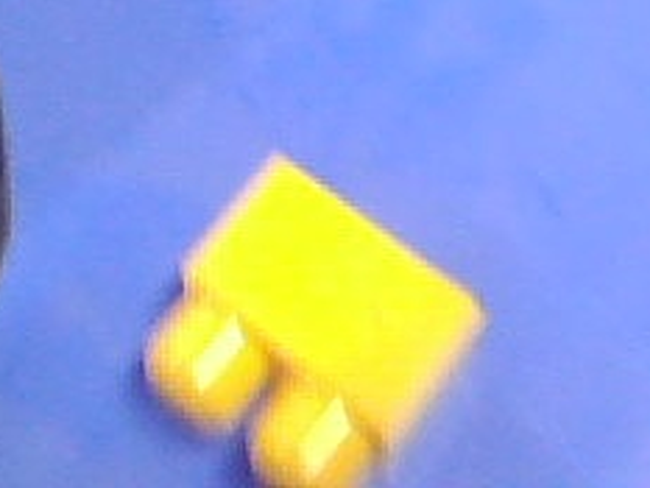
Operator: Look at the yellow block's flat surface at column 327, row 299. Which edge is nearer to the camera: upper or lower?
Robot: The lower edge
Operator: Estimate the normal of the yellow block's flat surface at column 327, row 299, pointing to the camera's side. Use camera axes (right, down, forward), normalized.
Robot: [0.01, -0.39, -0.92]
